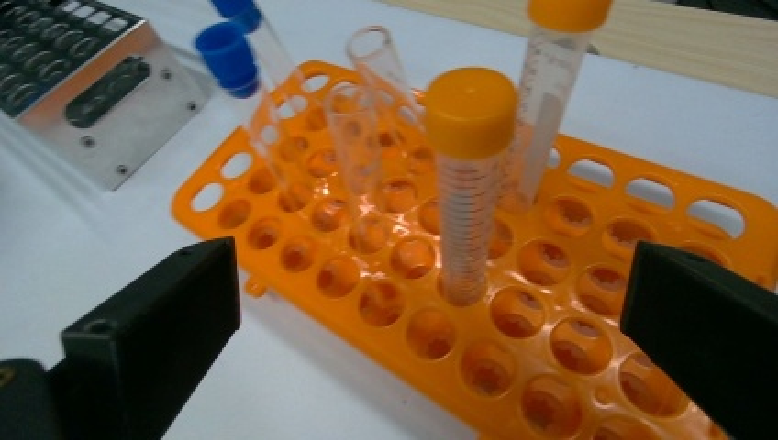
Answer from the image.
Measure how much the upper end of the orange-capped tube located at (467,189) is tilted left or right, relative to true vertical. 6° right
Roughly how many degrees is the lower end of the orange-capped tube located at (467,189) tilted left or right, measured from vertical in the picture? 3° left
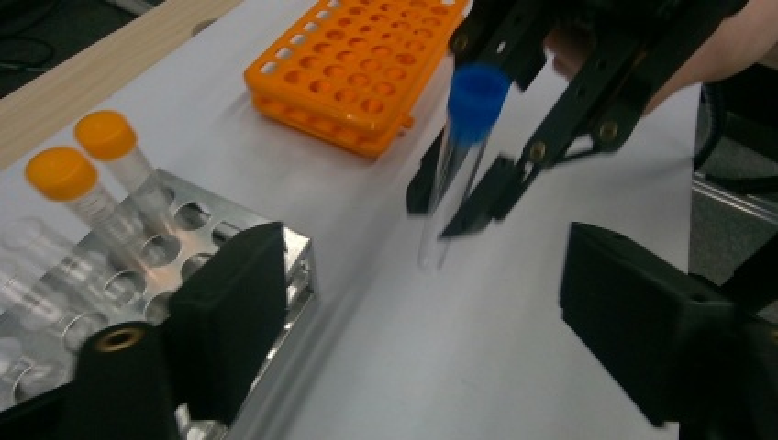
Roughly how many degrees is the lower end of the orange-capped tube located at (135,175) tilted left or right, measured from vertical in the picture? 36° right
